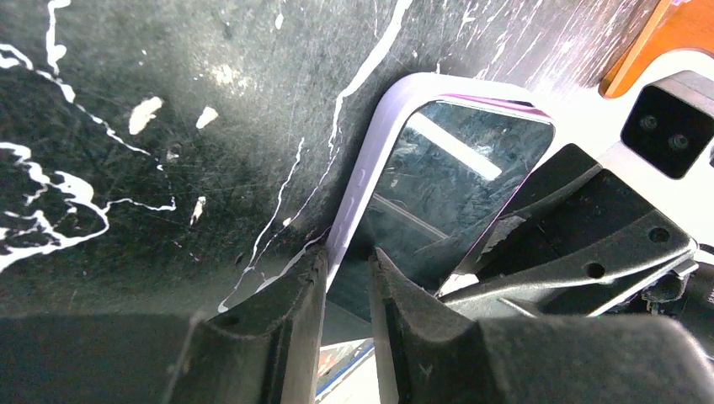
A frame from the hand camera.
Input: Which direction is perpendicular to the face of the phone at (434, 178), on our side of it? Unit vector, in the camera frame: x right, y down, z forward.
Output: (0.32, 0.65, -0.68)
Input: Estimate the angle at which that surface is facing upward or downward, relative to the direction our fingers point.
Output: 6° upward
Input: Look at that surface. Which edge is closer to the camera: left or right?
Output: the left edge
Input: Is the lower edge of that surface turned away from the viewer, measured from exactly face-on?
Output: yep
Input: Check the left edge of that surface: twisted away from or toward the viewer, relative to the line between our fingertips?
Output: toward the viewer
